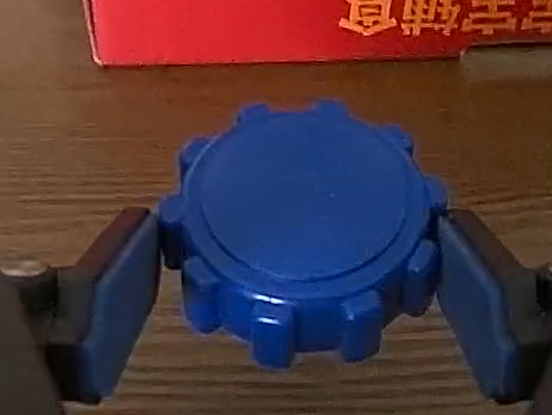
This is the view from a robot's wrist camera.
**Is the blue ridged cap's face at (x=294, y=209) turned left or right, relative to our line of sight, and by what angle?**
Left by 5°

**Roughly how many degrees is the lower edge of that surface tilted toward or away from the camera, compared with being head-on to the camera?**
Toward by 42°

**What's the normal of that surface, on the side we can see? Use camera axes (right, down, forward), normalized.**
x=-0.08, y=-0.67, z=-0.74

